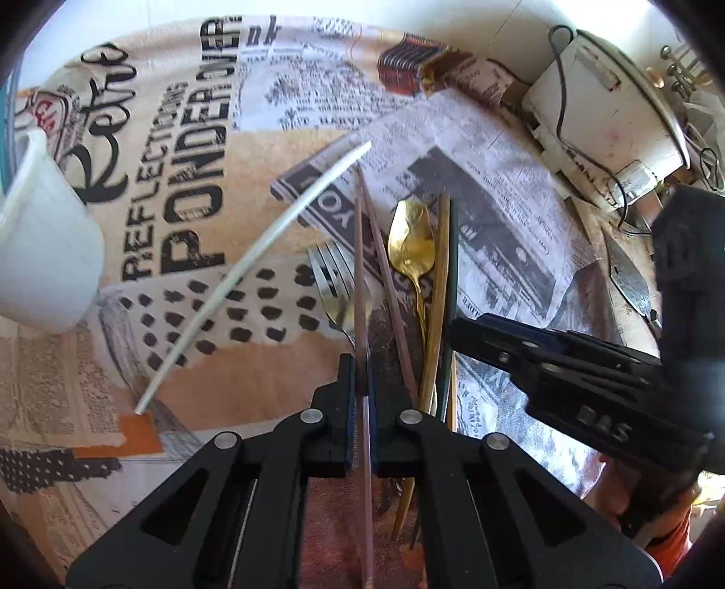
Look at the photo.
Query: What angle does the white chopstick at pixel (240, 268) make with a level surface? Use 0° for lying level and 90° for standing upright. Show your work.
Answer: Ends: lower (137, 414); upper (370, 141)
Axis, upper to lower (right, down, forward): (-0.52, 0.76, -0.38)
Up: (0.28, -0.29, -0.91)
Result: 1°
